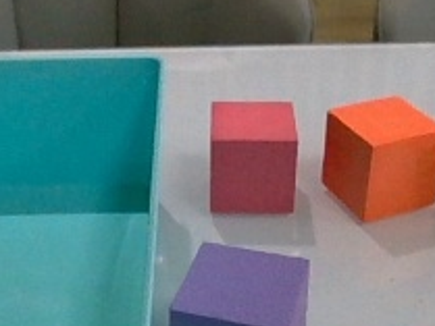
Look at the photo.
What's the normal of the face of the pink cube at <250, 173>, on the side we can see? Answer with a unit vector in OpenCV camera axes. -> x=0.00, y=0.51, z=-0.86
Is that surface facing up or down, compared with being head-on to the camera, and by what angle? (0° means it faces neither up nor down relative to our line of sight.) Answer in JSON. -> {"direction": "down", "degrees": 31}
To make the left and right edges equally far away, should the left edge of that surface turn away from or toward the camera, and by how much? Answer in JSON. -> {"turn": "away", "degrees": 2}
